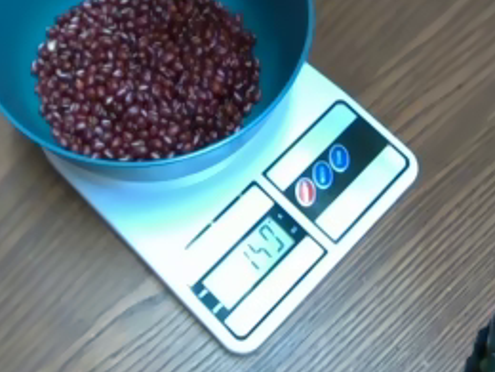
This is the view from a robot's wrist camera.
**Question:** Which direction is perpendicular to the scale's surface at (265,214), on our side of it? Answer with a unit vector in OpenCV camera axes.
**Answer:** (0.10, -0.28, -0.95)

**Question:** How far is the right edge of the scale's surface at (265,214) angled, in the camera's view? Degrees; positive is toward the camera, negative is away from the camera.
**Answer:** -8

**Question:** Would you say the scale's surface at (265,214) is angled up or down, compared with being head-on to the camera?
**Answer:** up

